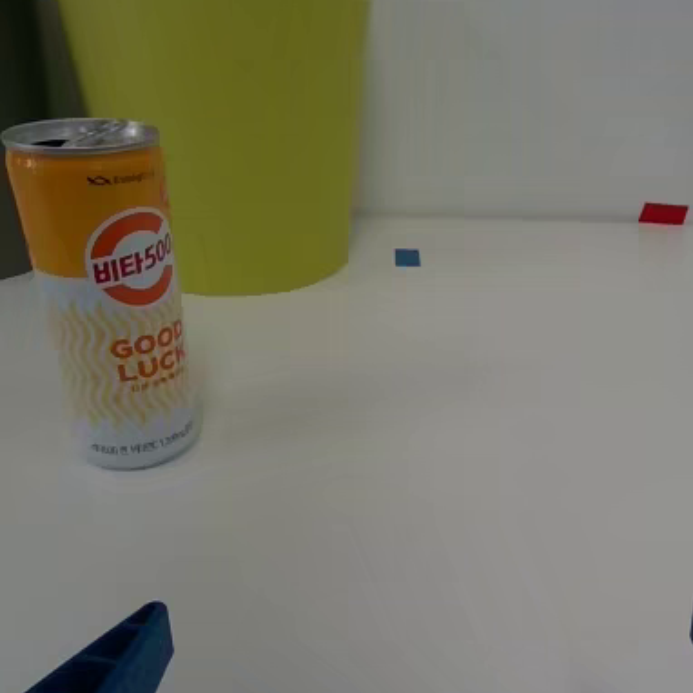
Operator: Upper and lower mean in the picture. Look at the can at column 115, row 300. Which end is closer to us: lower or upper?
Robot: the upper end
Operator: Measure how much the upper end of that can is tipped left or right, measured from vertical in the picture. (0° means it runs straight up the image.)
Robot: 10 deg left
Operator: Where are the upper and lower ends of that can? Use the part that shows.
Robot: column 85, row 118 and column 144, row 467
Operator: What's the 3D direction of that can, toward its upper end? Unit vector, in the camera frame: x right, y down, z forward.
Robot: [0.01, -0.89, -0.45]
